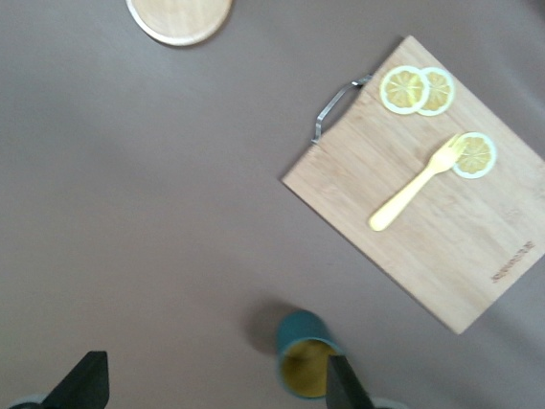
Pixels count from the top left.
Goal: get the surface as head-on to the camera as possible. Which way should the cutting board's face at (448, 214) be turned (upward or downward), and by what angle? Turn it 8° upward
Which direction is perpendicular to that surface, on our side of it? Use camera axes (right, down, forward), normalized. x=0.04, y=0.09, z=-0.99
